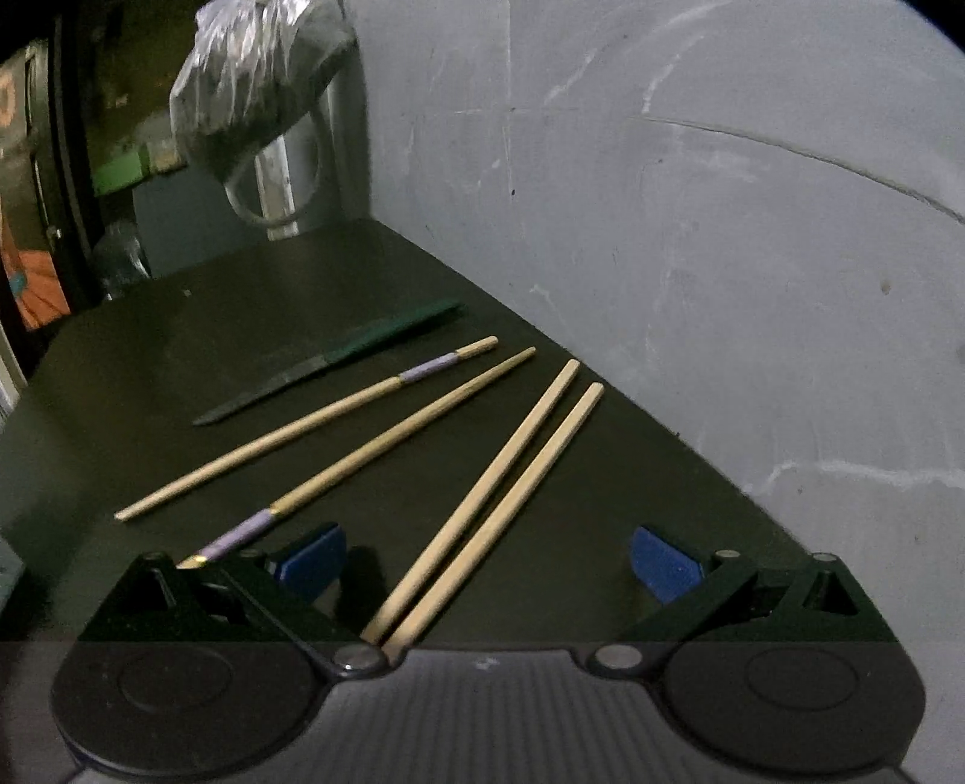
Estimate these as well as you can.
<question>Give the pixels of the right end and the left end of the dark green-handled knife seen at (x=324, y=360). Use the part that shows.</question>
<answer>(x=458, y=299) and (x=194, y=428)</answer>
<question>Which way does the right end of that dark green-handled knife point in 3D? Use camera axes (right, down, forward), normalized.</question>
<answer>(0.77, -0.43, 0.47)</answer>
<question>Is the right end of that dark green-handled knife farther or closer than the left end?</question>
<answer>farther</answer>
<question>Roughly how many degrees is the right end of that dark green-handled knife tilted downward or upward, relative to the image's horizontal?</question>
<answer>up by 26°</answer>
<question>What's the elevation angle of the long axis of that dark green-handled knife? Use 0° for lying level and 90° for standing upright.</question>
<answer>1°</answer>
